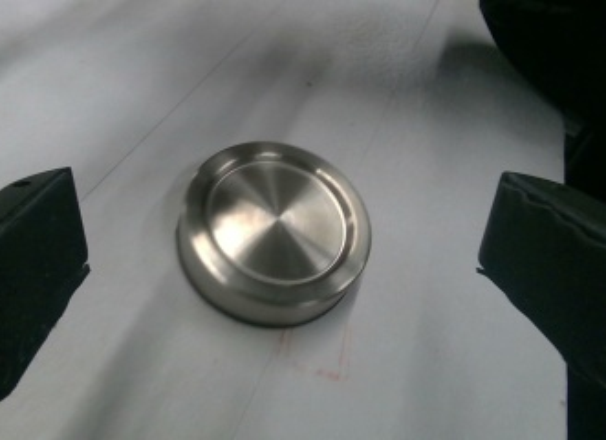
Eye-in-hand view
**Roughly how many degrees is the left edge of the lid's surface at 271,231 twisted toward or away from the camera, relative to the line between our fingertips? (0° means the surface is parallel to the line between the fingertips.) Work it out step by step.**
Normal (right, down, forward): x=0.29, y=-0.49, z=-0.82
Line between the fingertips: x=0.99, y=0.00, z=0.11
Result: 12° toward

